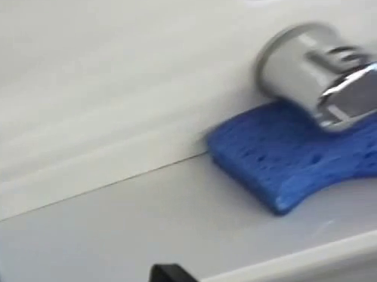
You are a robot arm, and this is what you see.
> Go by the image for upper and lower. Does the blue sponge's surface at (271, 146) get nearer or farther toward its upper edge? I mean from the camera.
farther
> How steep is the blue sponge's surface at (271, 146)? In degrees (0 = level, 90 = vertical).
86°
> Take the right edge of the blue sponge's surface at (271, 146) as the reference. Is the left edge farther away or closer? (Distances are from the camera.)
farther away
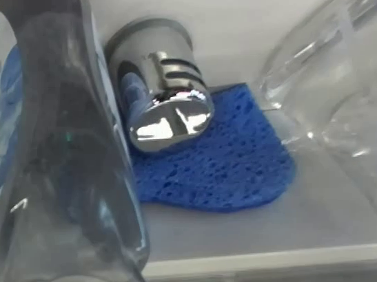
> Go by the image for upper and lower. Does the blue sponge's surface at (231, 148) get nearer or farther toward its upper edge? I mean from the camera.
farther
